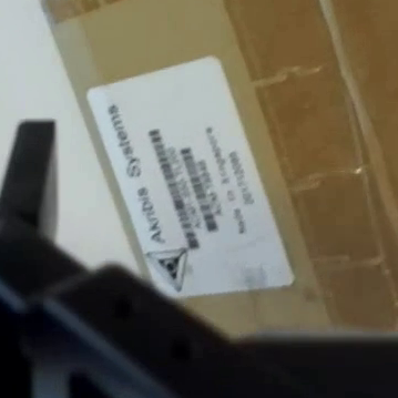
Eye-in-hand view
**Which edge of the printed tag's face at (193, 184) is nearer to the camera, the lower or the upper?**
Upper

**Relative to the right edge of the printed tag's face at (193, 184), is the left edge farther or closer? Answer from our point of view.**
Farther

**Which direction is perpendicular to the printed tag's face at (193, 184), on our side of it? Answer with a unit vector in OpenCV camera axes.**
[-0.40, 0.40, -0.83]

